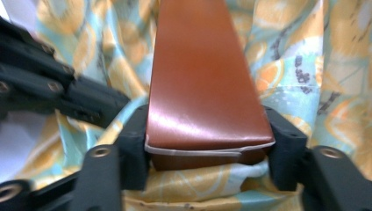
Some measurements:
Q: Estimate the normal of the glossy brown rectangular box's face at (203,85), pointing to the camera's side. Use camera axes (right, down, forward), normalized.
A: [0.01, -0.59, -0.81]
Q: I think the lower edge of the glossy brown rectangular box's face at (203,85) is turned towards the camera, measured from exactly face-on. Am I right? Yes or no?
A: Yes
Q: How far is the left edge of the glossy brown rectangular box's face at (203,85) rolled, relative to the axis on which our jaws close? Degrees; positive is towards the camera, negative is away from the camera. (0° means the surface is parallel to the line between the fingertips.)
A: 0
